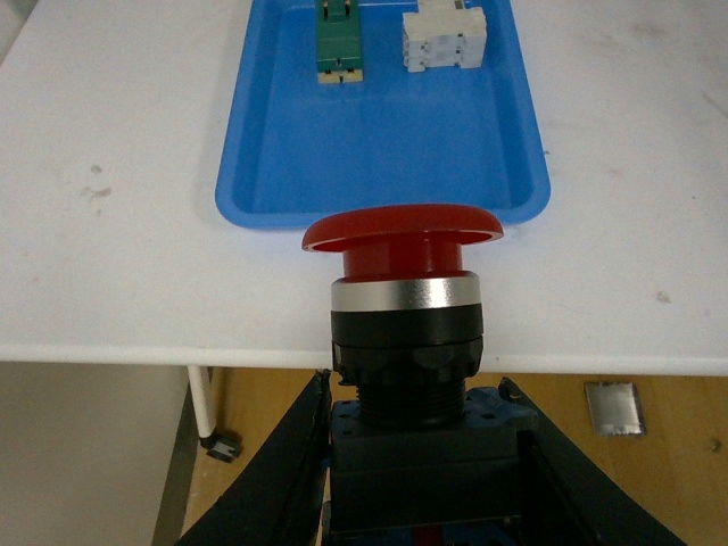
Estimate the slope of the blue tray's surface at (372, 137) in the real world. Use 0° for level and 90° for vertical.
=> 0°
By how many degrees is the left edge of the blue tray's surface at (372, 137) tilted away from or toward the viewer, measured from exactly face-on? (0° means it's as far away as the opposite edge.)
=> Away by 3°
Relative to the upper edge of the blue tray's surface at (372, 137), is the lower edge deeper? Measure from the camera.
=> No
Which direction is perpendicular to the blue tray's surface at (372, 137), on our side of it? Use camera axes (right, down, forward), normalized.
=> [-0.05, -0.45, -0.89]
